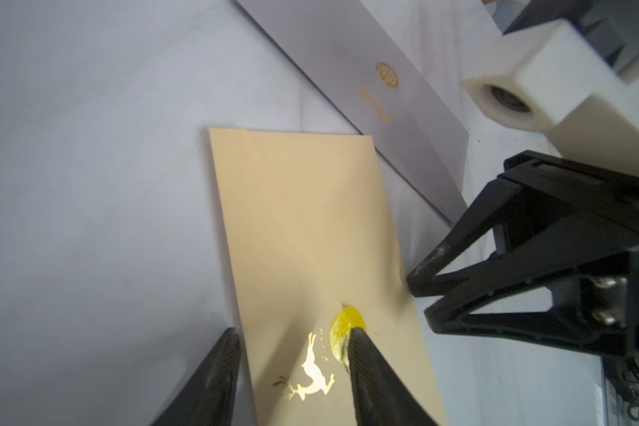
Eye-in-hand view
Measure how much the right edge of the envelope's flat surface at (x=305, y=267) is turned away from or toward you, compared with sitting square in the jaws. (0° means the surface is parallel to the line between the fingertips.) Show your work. Normal (right, down, forward): x=0.55, y=-0.21, z=-0.81
Line between the fingertips: x=1.00, y=-0.01, z=0.10
Result: away by 28 degrees
